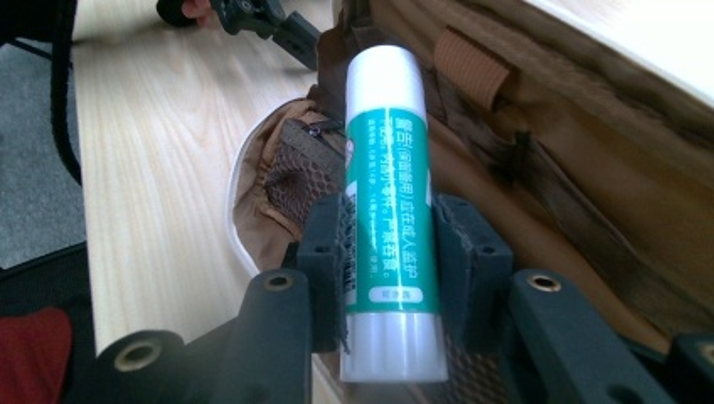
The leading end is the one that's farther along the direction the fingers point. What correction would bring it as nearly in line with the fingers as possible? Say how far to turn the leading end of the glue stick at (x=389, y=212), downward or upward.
turn it down by 47°
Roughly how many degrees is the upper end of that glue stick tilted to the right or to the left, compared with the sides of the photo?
left by 2°
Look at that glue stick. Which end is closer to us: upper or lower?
lower
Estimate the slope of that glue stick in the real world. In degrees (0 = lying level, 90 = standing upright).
6°
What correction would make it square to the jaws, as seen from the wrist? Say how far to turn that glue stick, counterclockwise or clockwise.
0°
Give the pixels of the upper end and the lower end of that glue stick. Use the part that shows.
(x=383, y=46) and (x=395, y=382)
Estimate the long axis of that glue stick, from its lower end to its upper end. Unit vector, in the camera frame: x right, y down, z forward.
x=0.01, y=-0.90, z=0.44
